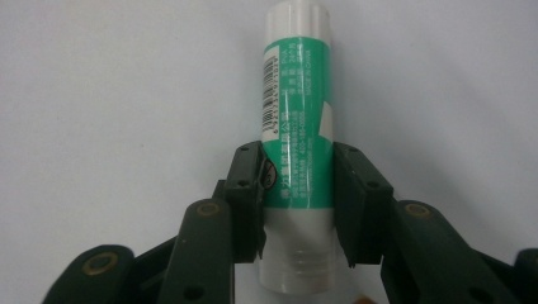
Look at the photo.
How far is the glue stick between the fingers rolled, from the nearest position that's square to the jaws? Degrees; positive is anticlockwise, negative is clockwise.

1

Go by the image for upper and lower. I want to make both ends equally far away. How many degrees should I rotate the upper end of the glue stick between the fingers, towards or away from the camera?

turn it 4° towards the camera

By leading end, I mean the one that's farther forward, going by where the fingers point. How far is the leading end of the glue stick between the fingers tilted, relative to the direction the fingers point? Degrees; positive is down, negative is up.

-70

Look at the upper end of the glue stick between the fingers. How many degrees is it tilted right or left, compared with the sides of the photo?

1° left

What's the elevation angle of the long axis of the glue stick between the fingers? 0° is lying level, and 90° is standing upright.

4°

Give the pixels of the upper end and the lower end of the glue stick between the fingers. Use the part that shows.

(295, 0) and (298, 294)

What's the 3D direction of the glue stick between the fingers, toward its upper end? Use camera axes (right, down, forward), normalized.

(0.00, -1.00, 0.05)

